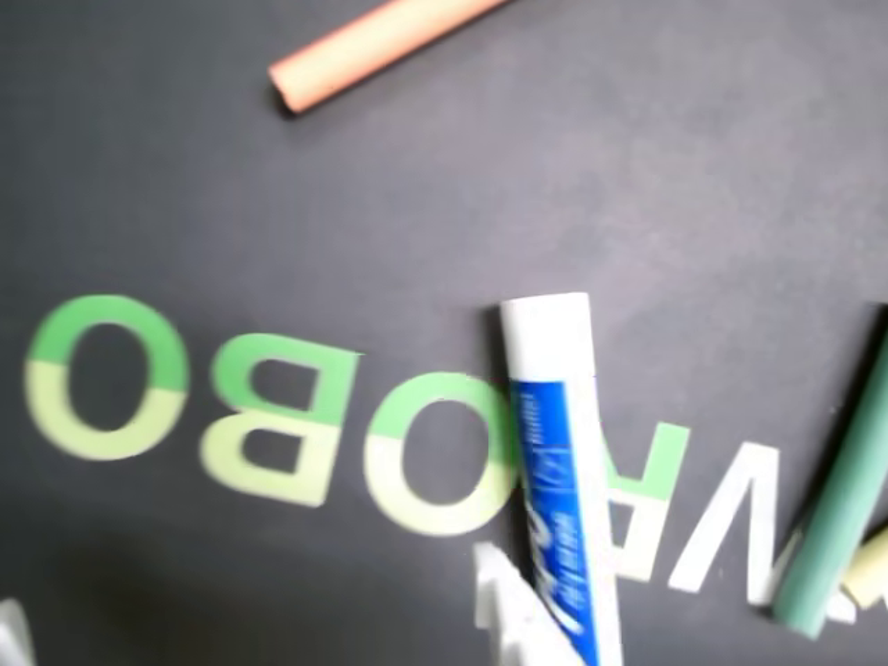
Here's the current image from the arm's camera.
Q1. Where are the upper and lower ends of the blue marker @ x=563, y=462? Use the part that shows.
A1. x=544, y=295 and x=586, y=665

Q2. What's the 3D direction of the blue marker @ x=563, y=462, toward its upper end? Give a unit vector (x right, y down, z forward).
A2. x=-0.13, y=-0.99, z=-0.08

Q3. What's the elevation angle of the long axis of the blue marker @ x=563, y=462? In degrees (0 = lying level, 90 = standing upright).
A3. 1 degree.

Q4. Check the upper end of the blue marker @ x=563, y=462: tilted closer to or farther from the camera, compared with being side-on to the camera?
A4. Closer.

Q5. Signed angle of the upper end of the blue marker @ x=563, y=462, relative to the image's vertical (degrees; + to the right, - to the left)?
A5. -6

